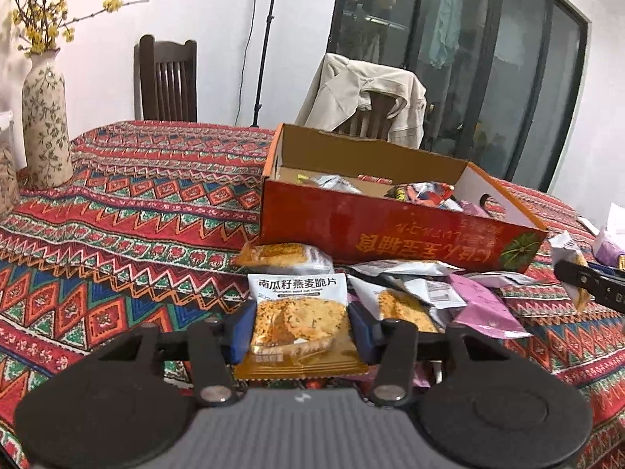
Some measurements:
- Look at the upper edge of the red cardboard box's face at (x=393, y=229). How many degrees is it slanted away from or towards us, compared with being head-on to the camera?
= towards by 36 degrees
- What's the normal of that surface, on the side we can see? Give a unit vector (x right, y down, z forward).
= [0.03, 0.58, -0.82]
